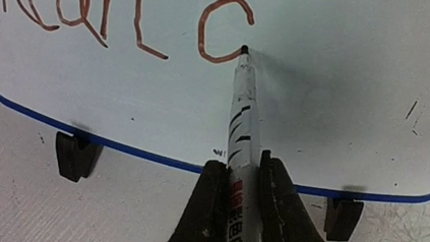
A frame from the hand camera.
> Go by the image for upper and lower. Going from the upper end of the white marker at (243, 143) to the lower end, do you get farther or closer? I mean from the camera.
closer
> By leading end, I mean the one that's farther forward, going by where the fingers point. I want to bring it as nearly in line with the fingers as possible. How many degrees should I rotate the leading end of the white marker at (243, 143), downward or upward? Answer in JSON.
{"turn": "up", "degrees": 6}
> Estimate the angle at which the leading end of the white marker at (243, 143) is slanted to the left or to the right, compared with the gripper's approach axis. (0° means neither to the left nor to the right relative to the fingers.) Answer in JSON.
{"direction": "right", "degrees": 1}
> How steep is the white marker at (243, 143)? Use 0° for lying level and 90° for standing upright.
30°
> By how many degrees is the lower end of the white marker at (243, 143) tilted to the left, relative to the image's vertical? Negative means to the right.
0
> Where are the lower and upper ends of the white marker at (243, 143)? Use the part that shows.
(243, 241) and (243, 46)
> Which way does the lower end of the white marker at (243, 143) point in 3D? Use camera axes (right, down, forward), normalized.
(-0.07, 0.65, -0.76)
